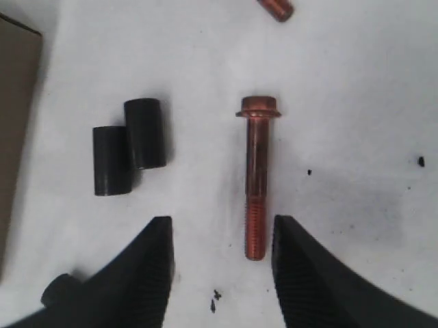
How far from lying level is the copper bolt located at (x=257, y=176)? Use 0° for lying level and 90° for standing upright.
5 degrees.
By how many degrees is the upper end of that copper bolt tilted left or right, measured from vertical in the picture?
Right by 1 degree.
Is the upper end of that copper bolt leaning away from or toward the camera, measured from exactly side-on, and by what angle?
Toward by 3 degrees.
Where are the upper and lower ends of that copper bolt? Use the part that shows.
(x=259, y=96) and (x=255, y=260)
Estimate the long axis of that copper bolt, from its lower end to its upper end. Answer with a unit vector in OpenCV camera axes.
(0.03, -1.00, -0.01)
